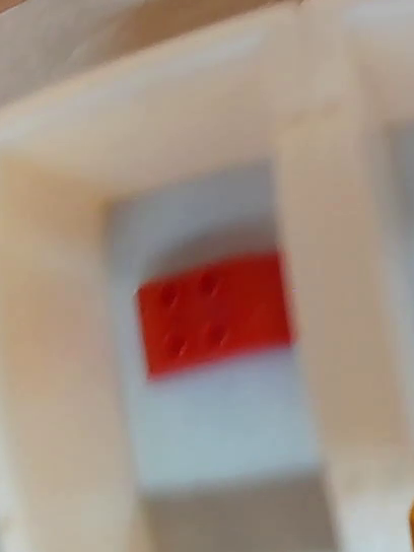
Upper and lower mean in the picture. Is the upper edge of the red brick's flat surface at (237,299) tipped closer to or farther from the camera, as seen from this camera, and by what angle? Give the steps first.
Normal (right, down, forward): x=-0.34, y=-0.07, z=-0.94
Result: 2 degrees farther from the camera
